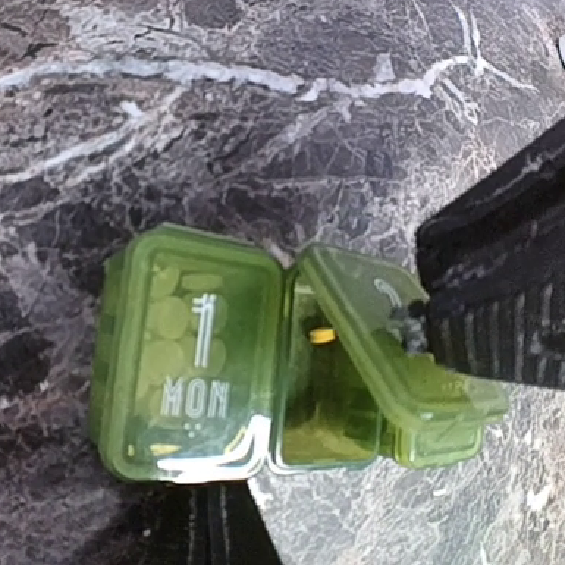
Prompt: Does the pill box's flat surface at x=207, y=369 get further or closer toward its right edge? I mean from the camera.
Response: further

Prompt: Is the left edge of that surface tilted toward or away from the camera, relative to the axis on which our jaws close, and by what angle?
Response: 24° toward

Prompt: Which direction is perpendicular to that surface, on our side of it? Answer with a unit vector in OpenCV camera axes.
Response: x=0.54, y=-0.07, z=-0.84

